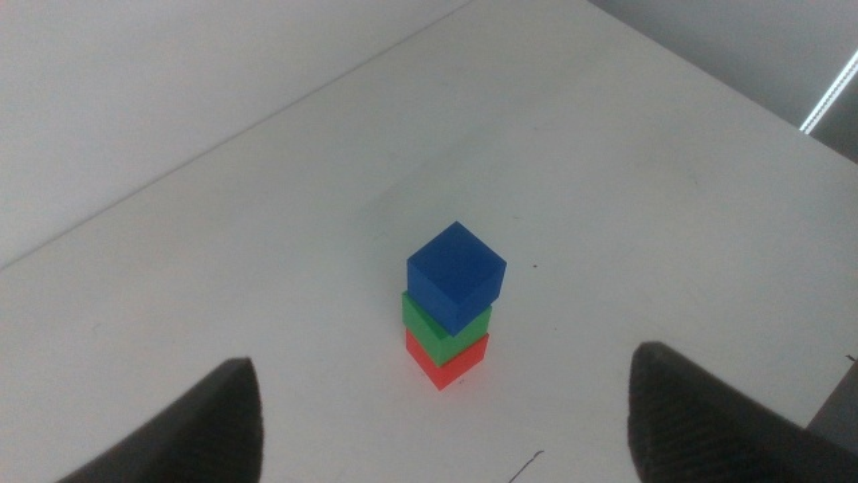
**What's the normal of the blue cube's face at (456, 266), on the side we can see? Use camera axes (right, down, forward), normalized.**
[-0.01, -0.50, -0.86]

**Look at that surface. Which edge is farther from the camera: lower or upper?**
Upper.

